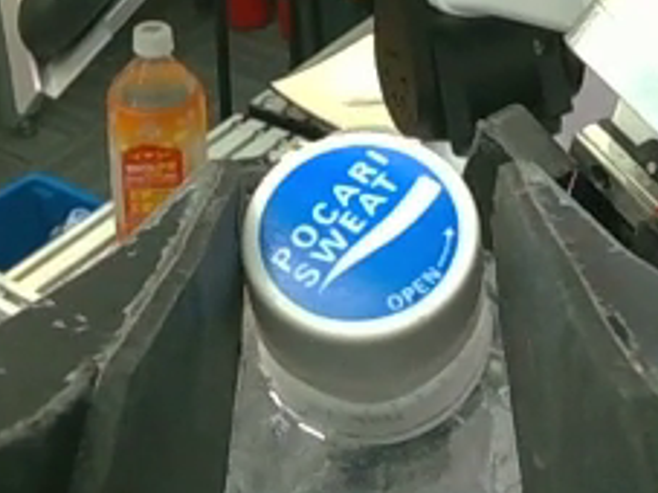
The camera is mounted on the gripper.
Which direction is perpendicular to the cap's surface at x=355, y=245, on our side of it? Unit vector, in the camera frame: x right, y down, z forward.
x=-0.07, y=-0.49, z=-0.87
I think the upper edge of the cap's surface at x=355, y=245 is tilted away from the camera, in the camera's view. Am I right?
Yep.
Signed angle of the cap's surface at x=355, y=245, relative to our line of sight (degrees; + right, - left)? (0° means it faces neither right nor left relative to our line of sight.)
-3
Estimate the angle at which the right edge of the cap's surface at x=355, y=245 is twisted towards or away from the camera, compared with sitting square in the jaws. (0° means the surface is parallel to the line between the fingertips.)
1° towards the camera.
